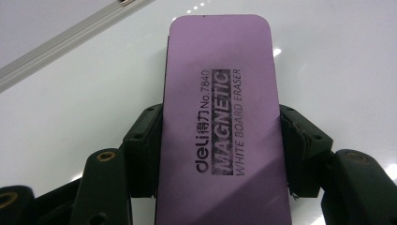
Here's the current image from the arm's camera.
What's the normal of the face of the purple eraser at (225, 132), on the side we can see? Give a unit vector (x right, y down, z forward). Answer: x=-0.02, y=-0.30, z=-0.95
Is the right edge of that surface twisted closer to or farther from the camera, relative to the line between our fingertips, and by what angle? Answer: Closer to the camera by 1°.
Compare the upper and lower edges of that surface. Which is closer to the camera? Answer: The lower edge.
